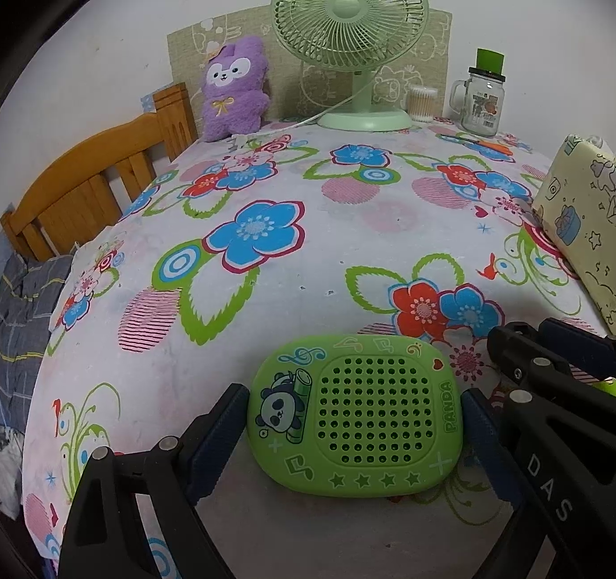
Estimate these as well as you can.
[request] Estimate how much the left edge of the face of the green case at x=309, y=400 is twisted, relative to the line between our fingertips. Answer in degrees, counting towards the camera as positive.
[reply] -1
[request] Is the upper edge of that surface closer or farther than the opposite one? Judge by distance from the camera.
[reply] farther
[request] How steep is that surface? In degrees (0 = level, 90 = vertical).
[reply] 1°
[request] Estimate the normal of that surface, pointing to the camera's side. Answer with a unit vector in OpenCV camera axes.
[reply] [-0.12, -0.66, -0.74]
